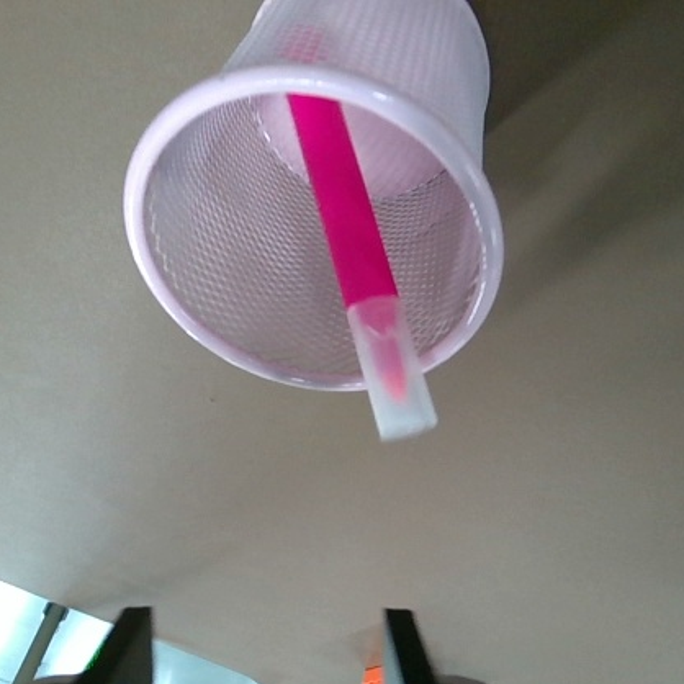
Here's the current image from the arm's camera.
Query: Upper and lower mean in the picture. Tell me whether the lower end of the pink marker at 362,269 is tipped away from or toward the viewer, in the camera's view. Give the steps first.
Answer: Ends: lower 409,436; upper 311,87
Axis, upper to lower (right, down, forward): x=0.24, y=0.92, z=-0.32
Result: toward
